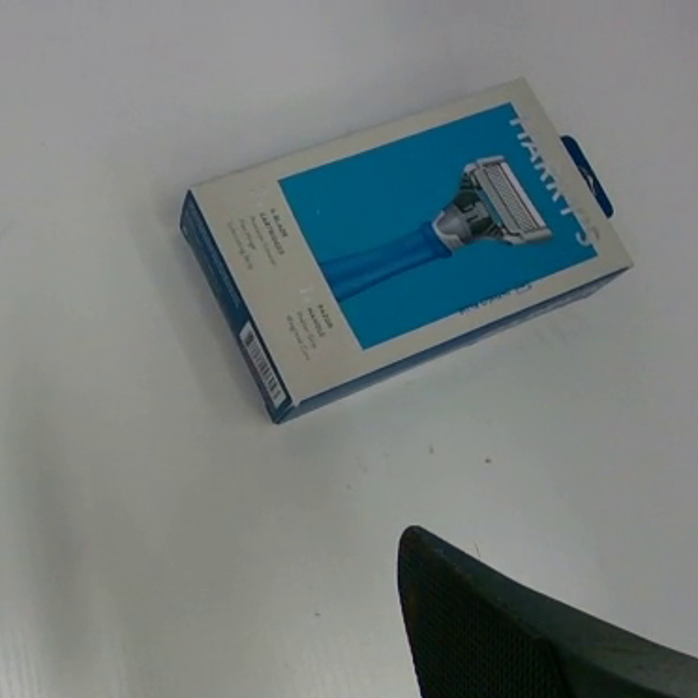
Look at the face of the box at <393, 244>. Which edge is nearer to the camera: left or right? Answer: The left edge.
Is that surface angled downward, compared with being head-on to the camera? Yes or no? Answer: No.
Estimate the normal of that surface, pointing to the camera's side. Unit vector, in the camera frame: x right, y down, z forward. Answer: (0.32, -0.35, -0.88)
